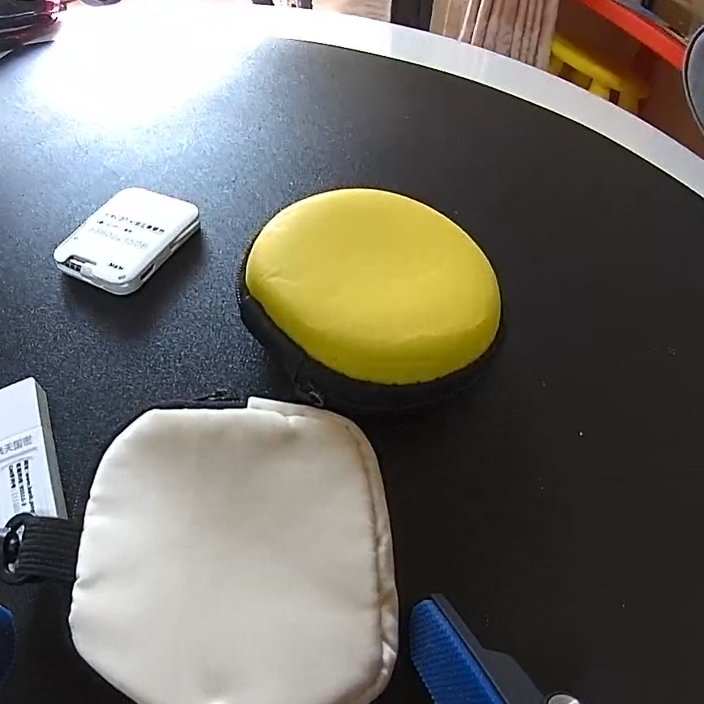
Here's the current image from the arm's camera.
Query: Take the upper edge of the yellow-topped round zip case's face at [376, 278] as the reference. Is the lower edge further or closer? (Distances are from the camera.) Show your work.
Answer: Normal (right, down, forward): (0.09, -0.55, -0.83)
Result: closer
